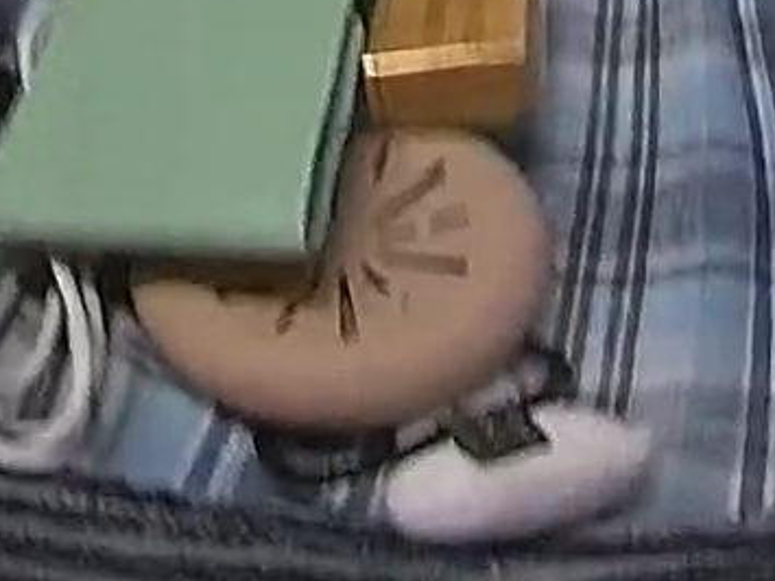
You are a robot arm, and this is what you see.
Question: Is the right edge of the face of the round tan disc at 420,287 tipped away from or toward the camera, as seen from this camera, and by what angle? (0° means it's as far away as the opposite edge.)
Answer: toward by 2 degrees

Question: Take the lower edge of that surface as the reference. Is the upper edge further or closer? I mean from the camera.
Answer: further

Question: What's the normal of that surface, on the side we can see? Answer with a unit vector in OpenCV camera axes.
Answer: x=-0.04, y=-0.54, z=-0.84

